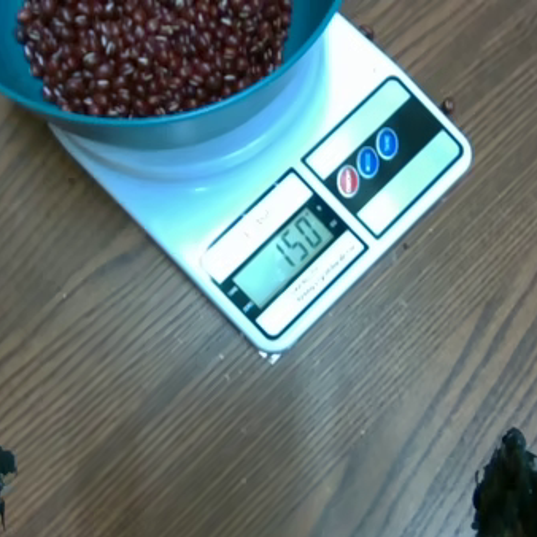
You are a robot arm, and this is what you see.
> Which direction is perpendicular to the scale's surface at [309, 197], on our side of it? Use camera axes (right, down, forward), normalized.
x=0.09, y=-0.13, z=-0.99
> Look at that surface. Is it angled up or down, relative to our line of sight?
Up.
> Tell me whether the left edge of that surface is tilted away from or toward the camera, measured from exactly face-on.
Toward the camera.
